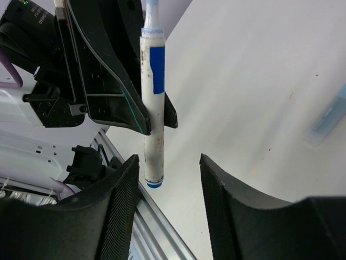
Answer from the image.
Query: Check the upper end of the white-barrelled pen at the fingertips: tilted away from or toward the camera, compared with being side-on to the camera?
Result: Toward the camera
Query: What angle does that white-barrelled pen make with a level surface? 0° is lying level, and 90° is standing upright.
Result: 40 degrees
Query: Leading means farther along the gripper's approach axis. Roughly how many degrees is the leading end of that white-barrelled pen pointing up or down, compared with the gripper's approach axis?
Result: Up by 68 degrees
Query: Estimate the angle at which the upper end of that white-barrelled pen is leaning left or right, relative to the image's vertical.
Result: Left by 2 degrees
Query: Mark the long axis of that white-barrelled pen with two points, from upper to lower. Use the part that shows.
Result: x=150, y=0 and x=156, y=187
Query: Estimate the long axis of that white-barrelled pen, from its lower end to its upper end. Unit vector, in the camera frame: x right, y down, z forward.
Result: (0.01, -0.89, -0.46)
